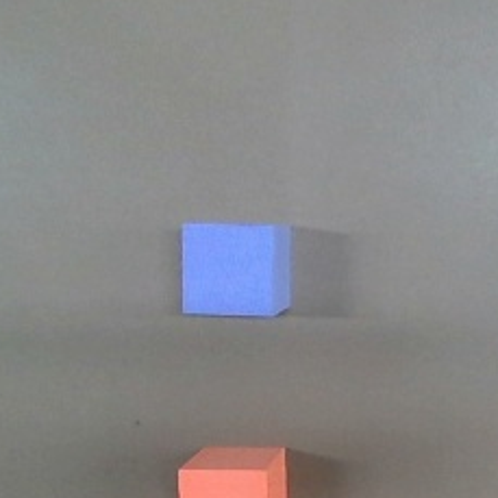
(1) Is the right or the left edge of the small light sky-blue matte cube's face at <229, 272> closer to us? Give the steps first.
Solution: Normal (right, down, forward): [-0.26, 0.06, -0.96]
Result: Right.
